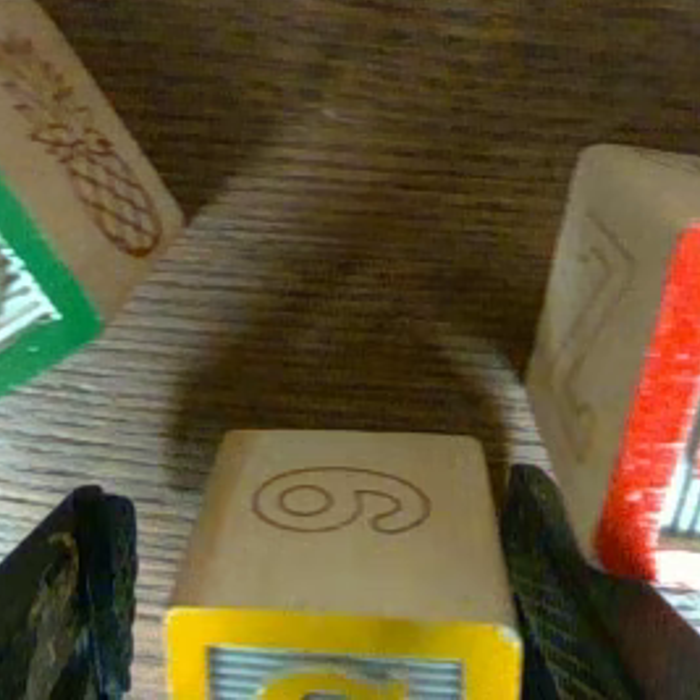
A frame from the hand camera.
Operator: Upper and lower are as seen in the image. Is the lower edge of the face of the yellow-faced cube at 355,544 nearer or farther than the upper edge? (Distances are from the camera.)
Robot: Nearer
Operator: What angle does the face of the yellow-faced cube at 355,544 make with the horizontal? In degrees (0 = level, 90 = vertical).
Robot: 83°
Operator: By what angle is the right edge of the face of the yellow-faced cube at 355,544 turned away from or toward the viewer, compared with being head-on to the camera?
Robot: 0°
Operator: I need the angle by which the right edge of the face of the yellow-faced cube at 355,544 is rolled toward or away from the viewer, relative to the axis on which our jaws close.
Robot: 3° toward
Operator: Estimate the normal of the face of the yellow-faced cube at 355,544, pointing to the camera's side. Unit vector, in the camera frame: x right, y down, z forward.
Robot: x=0.00, y=-0.86, z=-0.50
